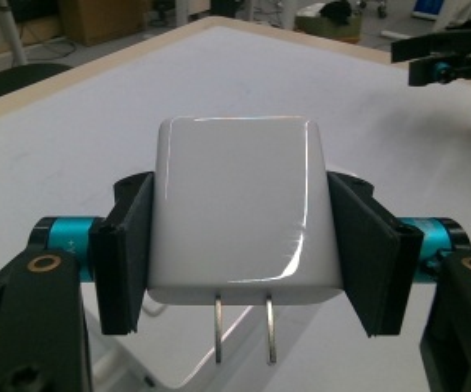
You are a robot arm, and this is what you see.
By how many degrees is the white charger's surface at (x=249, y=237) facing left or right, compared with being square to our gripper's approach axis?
3 degrees left
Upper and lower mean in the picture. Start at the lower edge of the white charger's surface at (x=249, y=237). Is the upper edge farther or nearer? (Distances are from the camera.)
Farther
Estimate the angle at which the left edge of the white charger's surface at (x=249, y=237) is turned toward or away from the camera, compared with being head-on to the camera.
4 degrees toward
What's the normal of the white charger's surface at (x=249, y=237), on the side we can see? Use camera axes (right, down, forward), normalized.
x=0.03, y=-0.39, z=-0.92
